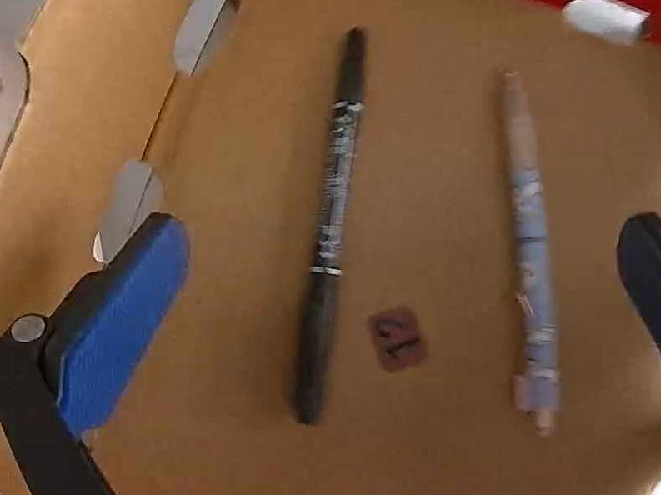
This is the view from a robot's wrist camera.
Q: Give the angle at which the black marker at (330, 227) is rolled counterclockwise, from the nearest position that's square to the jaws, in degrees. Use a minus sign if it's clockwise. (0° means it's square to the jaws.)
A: -7
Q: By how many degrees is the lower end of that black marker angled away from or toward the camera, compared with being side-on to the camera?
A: 8 degrees toward.
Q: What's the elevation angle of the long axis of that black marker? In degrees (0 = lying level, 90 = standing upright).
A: 0 degrees.
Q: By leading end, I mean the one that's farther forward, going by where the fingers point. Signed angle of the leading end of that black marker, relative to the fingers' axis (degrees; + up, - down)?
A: 49
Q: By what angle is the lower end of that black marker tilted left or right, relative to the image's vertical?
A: 7 degrees left.
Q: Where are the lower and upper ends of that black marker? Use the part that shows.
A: (307, 424) and (358, 28)
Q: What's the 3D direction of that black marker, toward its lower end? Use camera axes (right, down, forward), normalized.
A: x=-0.13, y=0.99, z=-0.08
